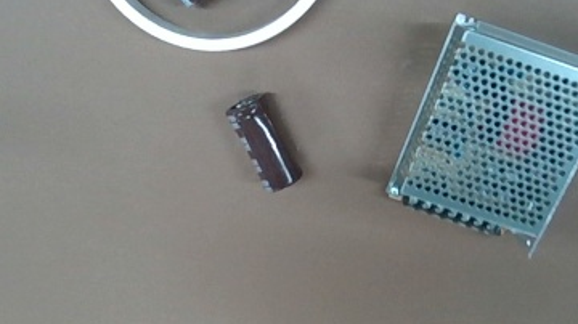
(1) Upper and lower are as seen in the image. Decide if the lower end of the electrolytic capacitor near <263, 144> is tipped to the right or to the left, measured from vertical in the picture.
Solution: right
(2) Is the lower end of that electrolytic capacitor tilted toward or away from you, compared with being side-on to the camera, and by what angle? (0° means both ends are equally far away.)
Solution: away by 10°
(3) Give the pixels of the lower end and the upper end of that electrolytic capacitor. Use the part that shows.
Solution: <287, 187> and <239, 100>
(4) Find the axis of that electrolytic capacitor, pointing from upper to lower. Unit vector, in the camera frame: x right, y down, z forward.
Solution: x=0.46, y=0.86, z=0.21
